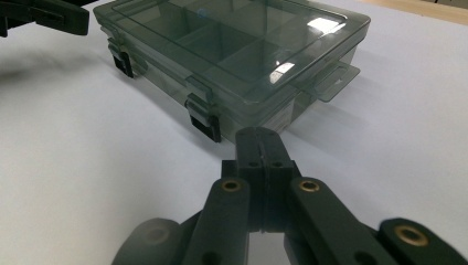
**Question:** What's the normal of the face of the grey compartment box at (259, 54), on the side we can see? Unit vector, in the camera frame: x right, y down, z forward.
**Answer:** x=-0.07, y=-0.70, z=-0.71

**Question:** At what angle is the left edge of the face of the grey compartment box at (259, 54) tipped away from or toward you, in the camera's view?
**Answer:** 1° away from me

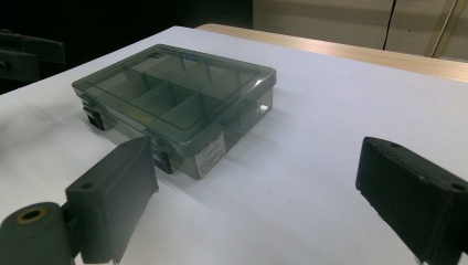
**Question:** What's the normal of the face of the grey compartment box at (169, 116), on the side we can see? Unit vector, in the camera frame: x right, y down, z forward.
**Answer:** x=-0.10, y=-0.78, z=-0.62

